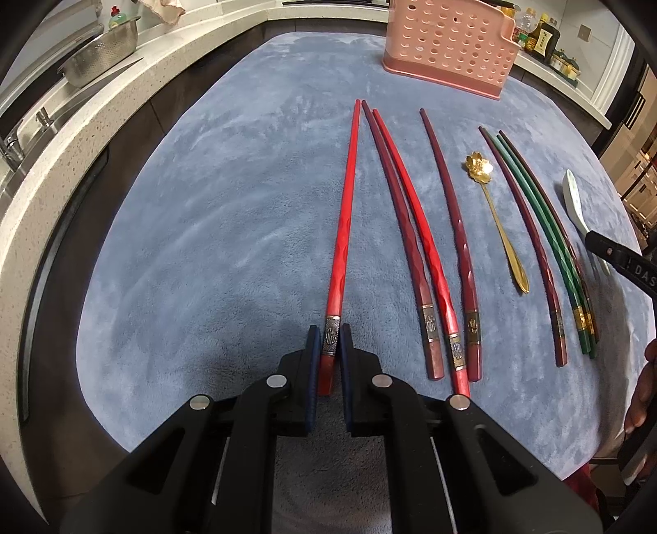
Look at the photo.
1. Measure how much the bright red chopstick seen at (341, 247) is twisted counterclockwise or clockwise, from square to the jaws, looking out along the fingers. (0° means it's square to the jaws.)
9 degrees clockwise
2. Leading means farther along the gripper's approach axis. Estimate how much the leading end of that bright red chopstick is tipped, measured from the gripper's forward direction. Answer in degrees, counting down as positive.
-51
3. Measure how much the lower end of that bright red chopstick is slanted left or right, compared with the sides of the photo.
7 degrees left
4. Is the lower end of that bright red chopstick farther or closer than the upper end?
Closer
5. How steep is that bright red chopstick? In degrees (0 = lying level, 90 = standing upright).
0 degrees
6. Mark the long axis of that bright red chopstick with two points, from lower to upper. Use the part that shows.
(323, 395) and (357, 99)
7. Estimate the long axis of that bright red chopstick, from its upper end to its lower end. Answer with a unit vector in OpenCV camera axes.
(-0.13, 0.91, -0.40)
